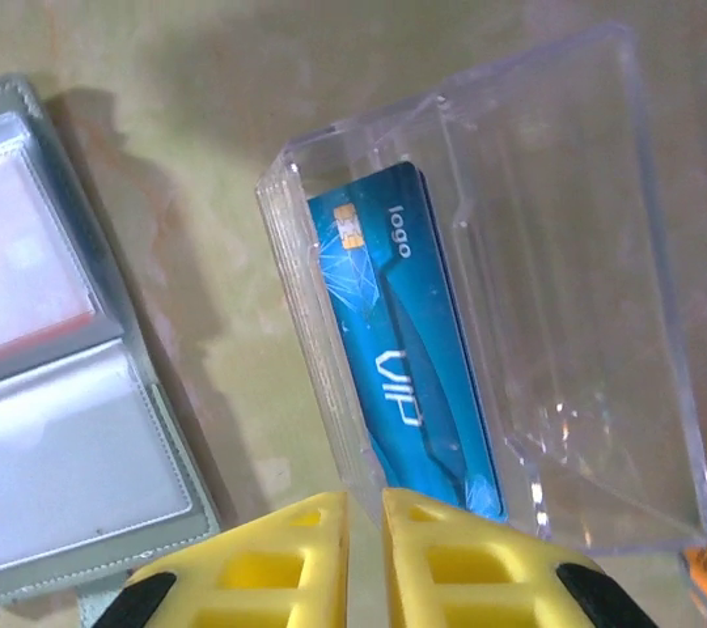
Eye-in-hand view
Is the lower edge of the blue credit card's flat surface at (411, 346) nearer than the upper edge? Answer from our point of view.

no

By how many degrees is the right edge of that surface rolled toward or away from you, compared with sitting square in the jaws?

toward by 45°

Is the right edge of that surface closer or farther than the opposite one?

closer

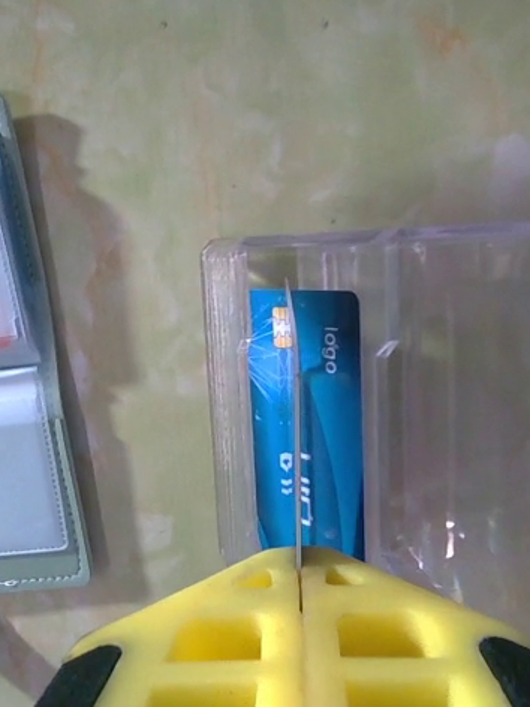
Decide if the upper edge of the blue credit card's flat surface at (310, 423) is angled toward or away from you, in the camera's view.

toward

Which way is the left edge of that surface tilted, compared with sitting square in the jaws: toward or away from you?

away

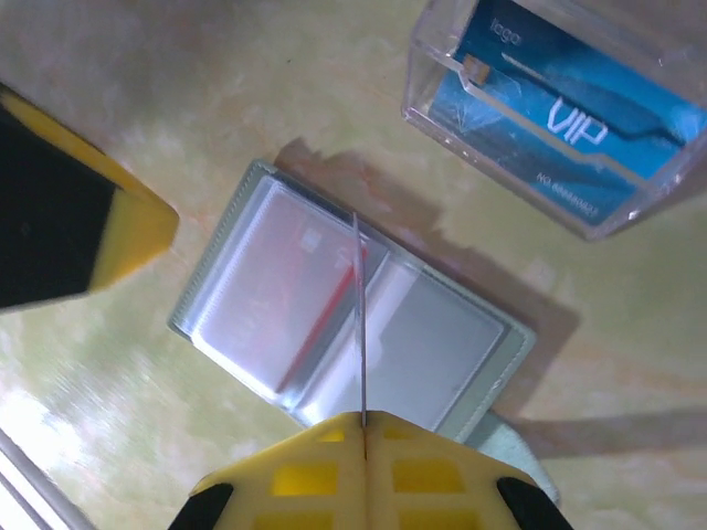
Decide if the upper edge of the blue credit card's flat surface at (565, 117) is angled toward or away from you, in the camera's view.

toward

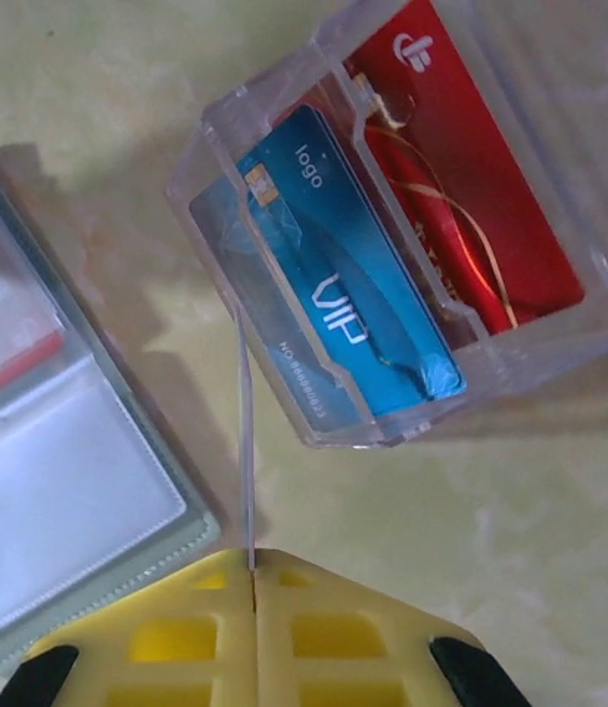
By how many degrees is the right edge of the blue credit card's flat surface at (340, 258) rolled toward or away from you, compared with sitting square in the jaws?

toward by 37°

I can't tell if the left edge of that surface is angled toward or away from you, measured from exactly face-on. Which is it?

away

